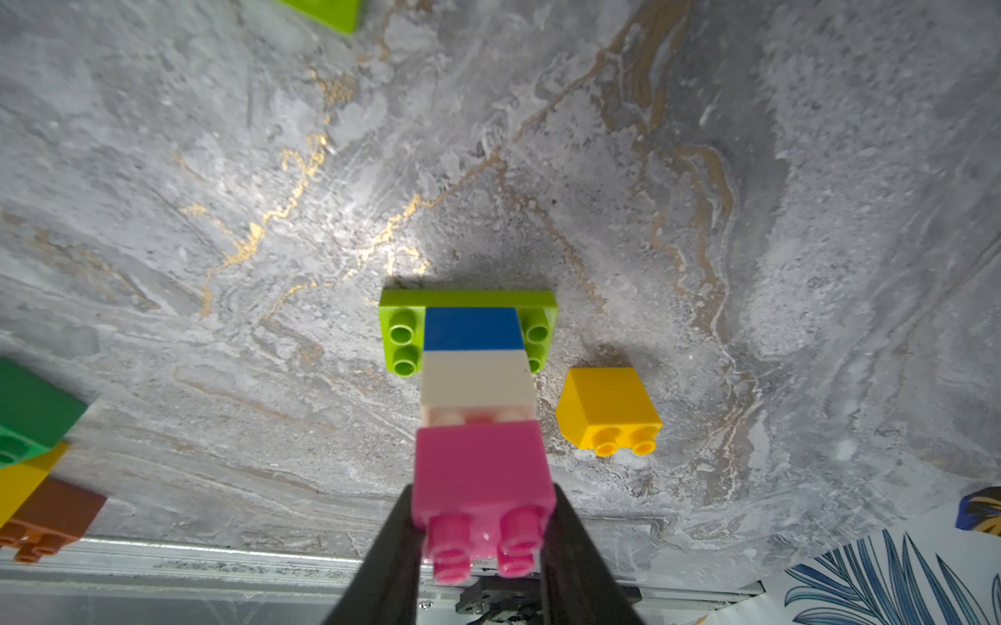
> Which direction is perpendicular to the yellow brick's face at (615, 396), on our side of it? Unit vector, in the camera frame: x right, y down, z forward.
[0.11, -0.77, -0.63]
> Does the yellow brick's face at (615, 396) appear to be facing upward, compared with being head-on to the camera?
Yep.
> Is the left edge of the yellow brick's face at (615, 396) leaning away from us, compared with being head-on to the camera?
Nope.
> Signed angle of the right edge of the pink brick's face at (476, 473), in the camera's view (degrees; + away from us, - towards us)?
3
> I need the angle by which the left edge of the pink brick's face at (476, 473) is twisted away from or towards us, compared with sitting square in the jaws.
Towards by 4 degrees.
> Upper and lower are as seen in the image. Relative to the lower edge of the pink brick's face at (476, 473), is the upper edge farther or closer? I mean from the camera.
Farther.
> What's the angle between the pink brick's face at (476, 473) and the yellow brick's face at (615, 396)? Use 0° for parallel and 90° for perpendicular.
5 degrees.
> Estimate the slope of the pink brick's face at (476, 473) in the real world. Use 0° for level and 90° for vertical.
86 degrees.
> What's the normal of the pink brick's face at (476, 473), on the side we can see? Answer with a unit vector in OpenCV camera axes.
[0.10, -0.72, -0.69]
